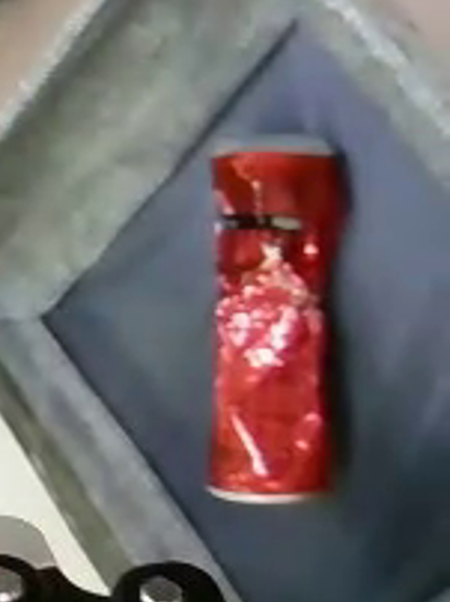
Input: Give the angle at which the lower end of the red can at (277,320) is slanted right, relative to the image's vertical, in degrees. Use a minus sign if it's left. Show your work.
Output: Ends: lower (266,502); upper (274,138)
Result: -1
